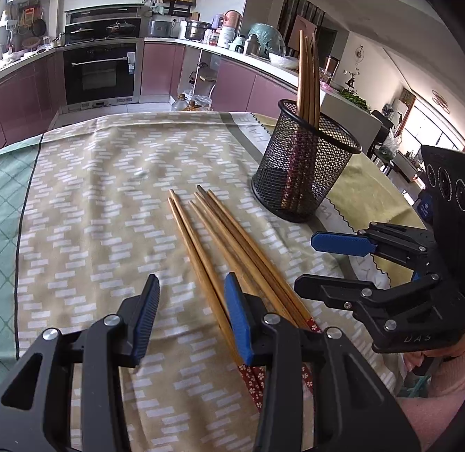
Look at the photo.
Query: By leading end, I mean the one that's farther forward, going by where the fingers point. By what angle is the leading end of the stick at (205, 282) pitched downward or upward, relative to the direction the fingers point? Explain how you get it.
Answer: Ends: upper (169, 198); lower (241, 364)
Axis, lower to upper (right, down, forward): [-0.45, -0.76, 0.47]
Fingers: [-0.19, -0.27, 0.94]
Result: 39 degrees up
